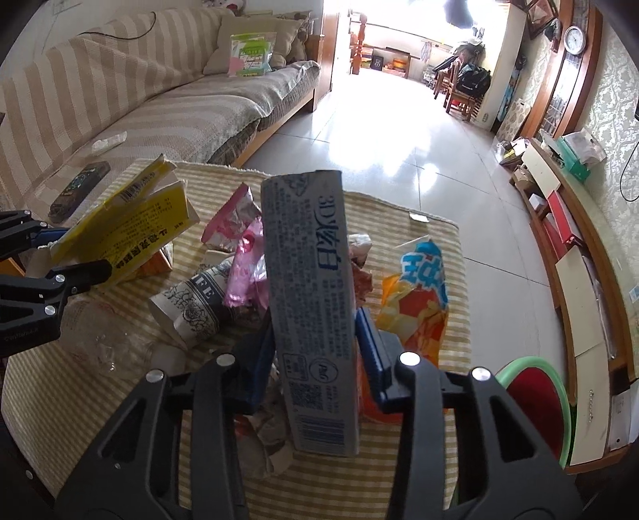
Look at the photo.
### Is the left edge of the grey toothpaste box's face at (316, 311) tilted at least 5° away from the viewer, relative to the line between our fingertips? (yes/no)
Yes

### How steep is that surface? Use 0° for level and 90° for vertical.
48°

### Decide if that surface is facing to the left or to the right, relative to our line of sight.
Left

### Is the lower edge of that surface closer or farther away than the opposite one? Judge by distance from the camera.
Farther away

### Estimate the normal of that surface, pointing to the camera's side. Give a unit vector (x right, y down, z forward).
(-0.23, 0.17, -0.96)

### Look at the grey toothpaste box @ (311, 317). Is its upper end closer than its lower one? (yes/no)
Yes

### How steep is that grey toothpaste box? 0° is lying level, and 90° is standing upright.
43°

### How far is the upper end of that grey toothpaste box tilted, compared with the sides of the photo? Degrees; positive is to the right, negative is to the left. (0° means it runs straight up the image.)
-6

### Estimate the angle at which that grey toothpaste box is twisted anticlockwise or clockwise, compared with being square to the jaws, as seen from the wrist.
Anticlockwise by 5°

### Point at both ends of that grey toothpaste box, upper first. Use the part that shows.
(298, 172) and (327, 458)

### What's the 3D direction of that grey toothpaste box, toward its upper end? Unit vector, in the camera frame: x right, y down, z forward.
(-0.08, -0.98, -0.15)

